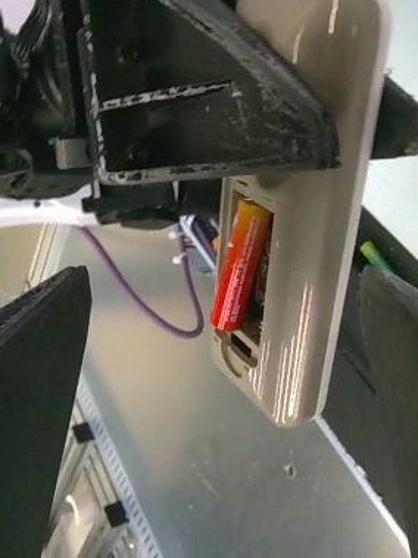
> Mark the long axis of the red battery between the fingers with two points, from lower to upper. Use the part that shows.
(222, 330) and (258, 203)
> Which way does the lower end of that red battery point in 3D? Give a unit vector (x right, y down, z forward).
(-0.23, 0.87, 0.45)
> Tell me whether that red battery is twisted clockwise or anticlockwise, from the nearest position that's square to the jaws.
Clockwise.
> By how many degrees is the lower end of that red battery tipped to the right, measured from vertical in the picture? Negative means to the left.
-16
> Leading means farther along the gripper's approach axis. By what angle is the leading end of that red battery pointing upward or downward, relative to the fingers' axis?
59° up.
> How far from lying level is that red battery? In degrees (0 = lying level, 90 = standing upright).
1°.
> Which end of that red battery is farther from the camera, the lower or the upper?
Lower.
